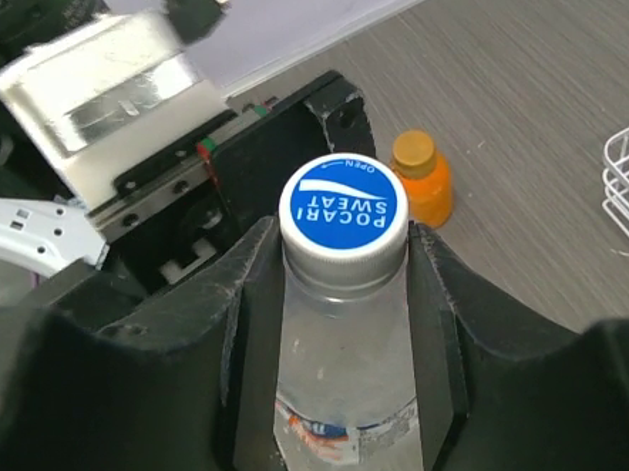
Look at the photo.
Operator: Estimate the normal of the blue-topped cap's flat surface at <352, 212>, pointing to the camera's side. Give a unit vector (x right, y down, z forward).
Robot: [-0.09, -0.44, -0.89]
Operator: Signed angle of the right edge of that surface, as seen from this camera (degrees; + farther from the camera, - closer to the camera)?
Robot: -2
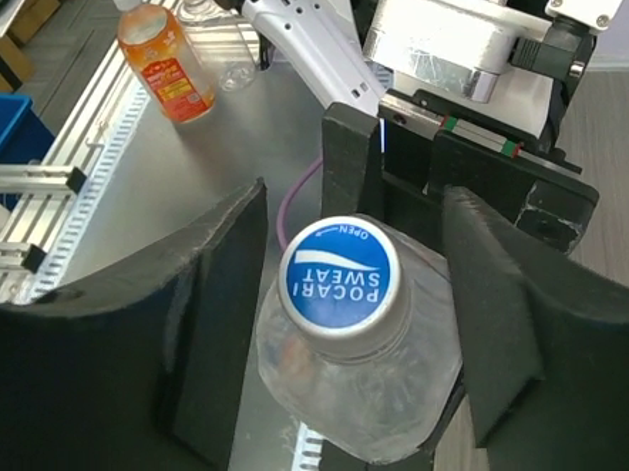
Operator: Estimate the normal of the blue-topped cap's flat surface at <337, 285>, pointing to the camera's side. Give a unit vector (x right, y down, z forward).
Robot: [-0.23, -0.19, -0.96]
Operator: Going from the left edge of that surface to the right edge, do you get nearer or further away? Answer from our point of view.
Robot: nearer
